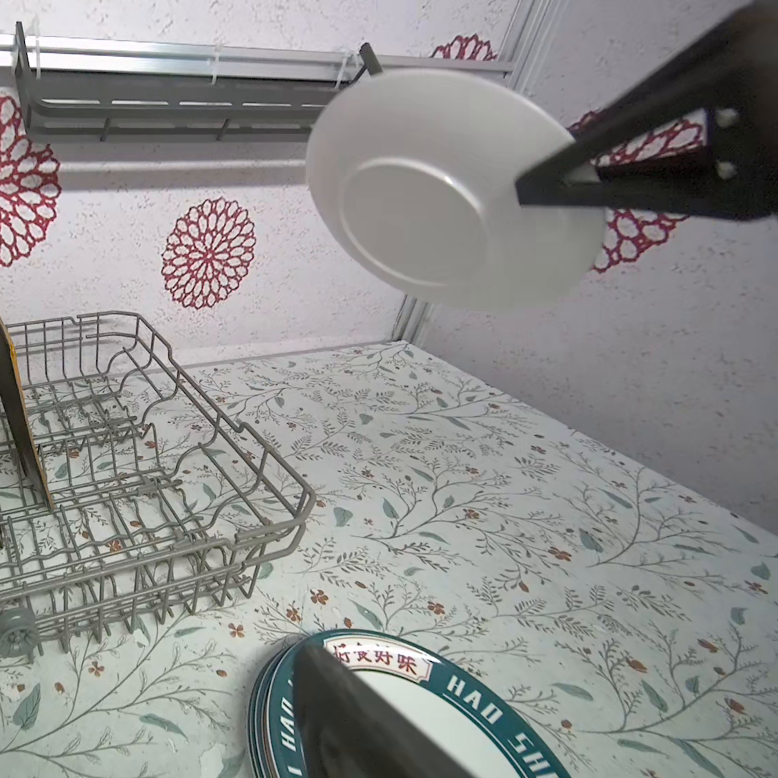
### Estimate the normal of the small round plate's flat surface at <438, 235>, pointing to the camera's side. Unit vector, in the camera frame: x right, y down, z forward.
(-0.44, 0.71, -0.56)

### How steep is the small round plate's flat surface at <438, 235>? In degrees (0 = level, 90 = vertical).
59 degrees.

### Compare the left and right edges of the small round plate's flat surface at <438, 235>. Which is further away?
Left.

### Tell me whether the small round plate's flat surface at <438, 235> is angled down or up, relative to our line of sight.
Down.

